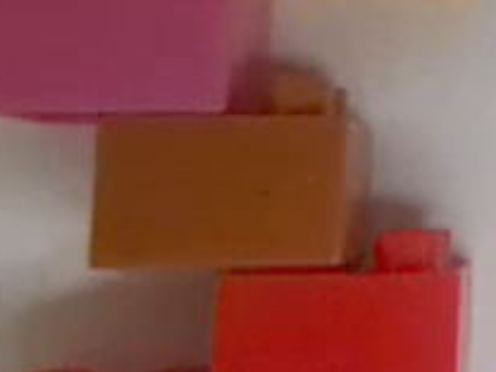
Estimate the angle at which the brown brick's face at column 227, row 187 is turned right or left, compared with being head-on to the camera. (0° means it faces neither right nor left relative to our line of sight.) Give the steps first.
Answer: Normal (right, down, forward): x=-0.18, y=-0.03, z=-0.98
Result: 11 deg left.
